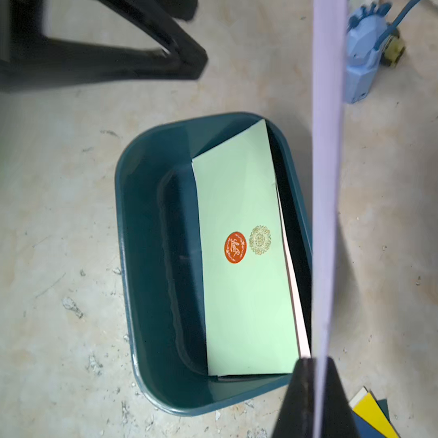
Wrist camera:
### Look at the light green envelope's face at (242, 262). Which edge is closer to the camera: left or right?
the right edge

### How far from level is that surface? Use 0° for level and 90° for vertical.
37°

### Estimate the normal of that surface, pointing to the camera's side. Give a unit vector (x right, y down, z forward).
x=-0.73, y=-0.06, z=-0.68

